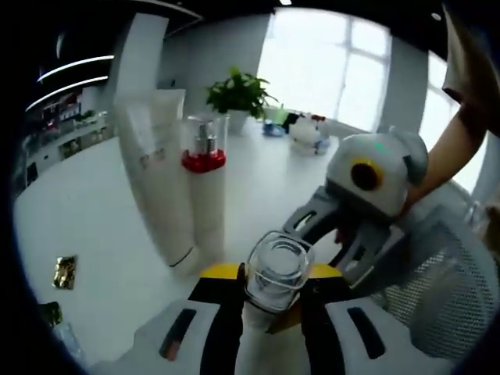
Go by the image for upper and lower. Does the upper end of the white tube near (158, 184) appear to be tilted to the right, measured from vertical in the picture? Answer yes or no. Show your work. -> Ends: upper (154, 90); lower (185, 274)
Result: no
